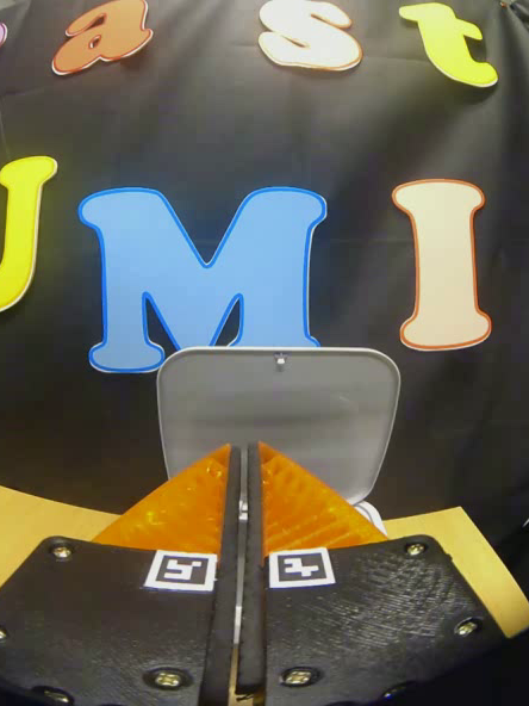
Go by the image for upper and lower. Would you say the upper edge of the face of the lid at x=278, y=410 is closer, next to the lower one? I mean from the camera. yes
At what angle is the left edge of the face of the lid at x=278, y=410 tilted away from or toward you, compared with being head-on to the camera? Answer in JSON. {"direction": "toward", "degrees": 3}
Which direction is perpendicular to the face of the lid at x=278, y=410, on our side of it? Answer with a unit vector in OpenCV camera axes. (0.02, 0.37, -0.93)
